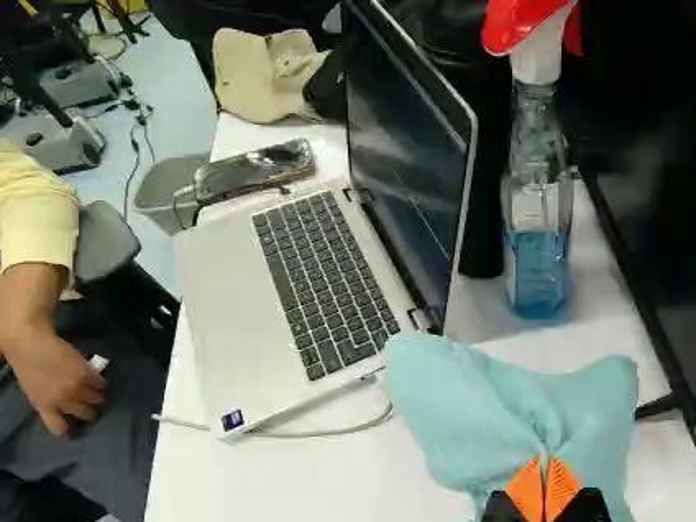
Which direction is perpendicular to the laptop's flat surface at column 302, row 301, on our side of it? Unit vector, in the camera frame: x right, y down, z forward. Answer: [-0.34, -0.69, -0.63]
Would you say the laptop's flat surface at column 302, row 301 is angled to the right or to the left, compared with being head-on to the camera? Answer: Left
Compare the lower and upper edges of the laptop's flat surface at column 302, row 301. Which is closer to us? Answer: Lower
